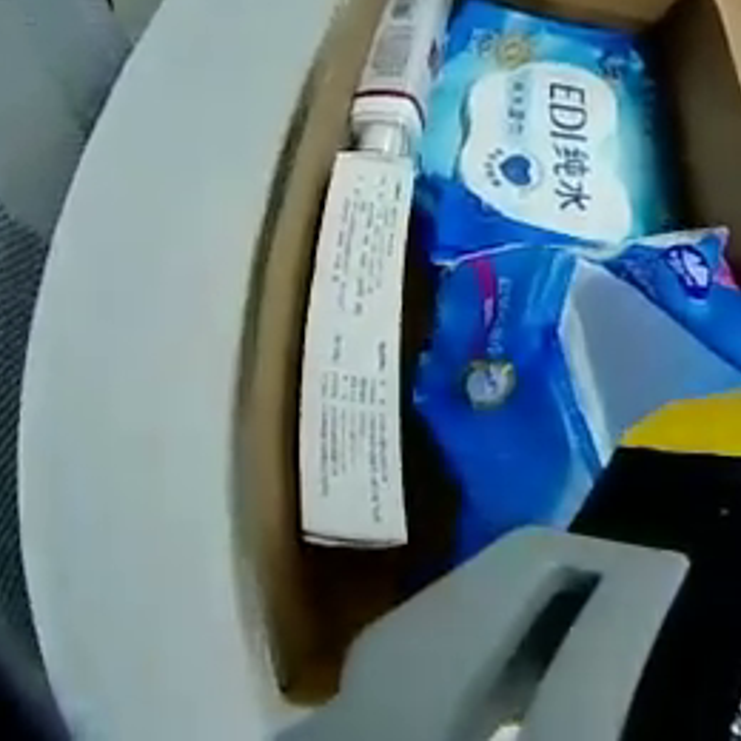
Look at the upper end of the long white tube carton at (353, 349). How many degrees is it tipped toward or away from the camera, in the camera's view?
21° away
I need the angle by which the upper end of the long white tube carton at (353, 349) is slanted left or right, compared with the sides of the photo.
1° right
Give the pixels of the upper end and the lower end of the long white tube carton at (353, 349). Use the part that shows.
(373, 151) and (363, 547)
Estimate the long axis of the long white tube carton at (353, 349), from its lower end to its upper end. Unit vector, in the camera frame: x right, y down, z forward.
[0.06, -0.95, 0.30]
